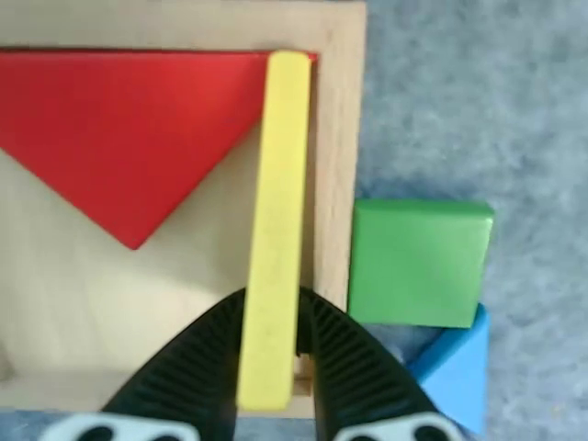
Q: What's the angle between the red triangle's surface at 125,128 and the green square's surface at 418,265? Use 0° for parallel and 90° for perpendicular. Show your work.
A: Normal (right, down, forward): x=-0.05, y=0.37, z=-0.93
Other normal: x=-0.09, y=0.39, z=-0.91
Result: 3 deg
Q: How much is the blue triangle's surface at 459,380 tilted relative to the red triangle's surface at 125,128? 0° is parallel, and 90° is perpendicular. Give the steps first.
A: Normal (right, down, forward): x=-0.01, y=0.32, z=-0.95
Other normal: x=-0.05, y=0.37, z=-0.93
Result: 4 deg
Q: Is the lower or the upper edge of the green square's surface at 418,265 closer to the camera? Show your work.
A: Normal (right, down, forward): x=-0.09, y=0.39, z=-0.91
Result: The upper edge
